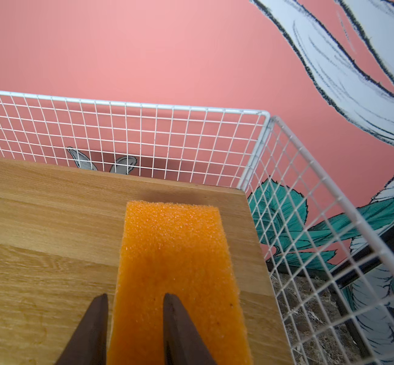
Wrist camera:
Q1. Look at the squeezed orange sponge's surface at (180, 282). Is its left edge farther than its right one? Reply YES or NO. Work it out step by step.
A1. Normal (right, down, forward): (0.18, -0.76, -0.63)
Result: NO

